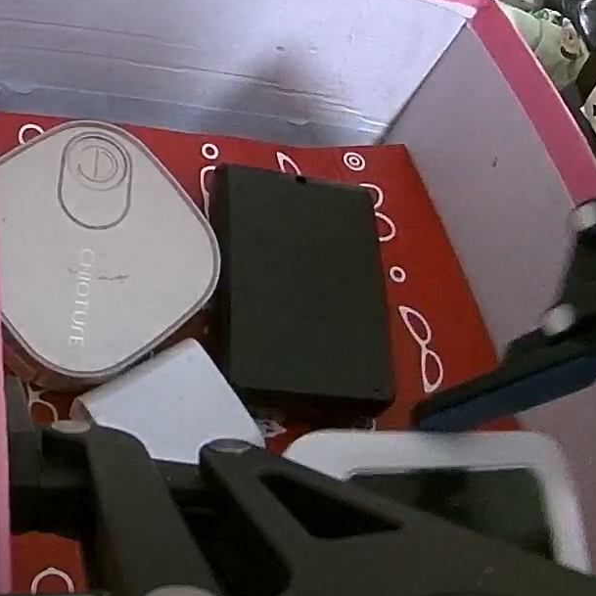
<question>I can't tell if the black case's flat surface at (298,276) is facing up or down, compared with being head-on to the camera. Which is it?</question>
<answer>Up.</answer>
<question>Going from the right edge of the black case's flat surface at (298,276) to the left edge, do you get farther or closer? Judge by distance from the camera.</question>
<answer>Closer.</answer>
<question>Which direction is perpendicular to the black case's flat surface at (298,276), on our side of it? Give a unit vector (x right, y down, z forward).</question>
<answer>x=0.36, y=-0.52, z=-0.77</answer>
